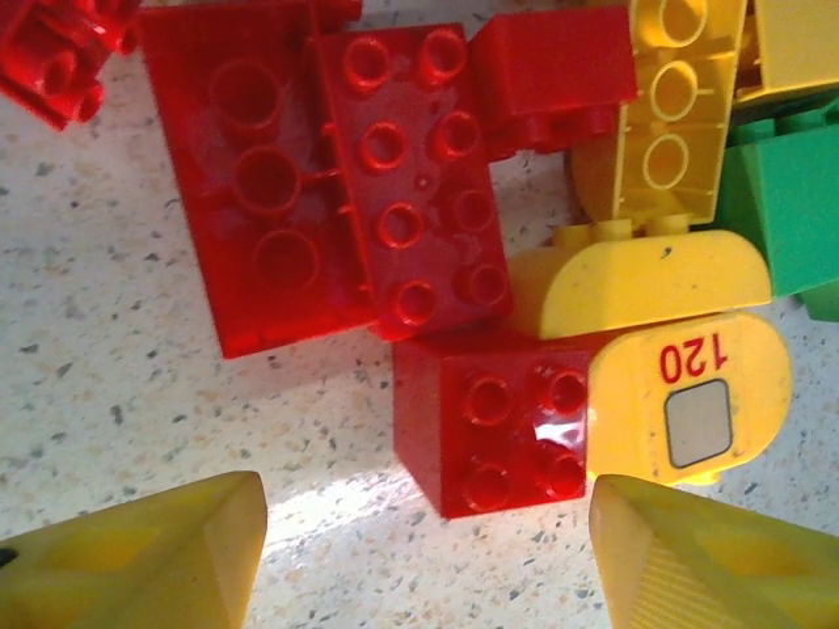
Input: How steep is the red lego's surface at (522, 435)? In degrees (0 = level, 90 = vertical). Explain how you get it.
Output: Normal (right, down, forward): x=0.19, y=0.08, z=-0.98
Up: x=0.28, y=0.09, z=-0.95
Result: 5°
